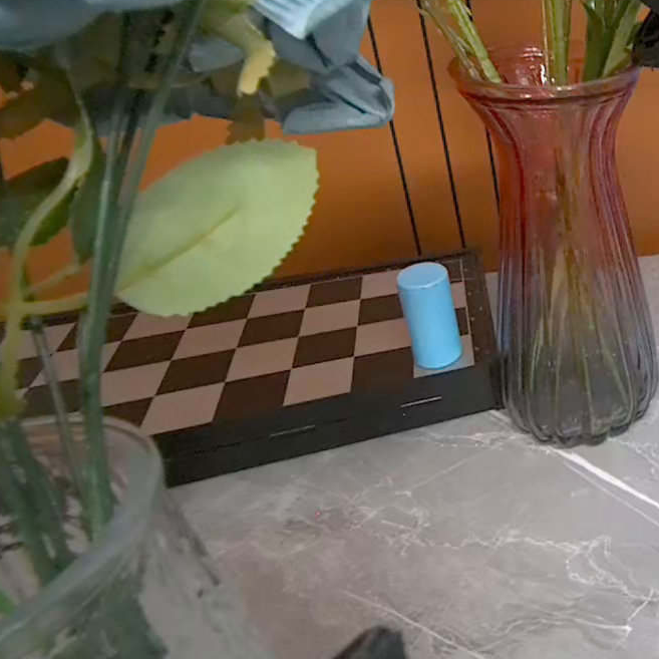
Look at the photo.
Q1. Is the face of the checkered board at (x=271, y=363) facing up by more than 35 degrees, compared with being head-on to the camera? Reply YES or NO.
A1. YES

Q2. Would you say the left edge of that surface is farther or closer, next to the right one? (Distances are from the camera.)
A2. Farther.

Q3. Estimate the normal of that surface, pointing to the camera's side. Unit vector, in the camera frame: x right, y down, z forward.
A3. (-0.25, -0.83, -0.50)

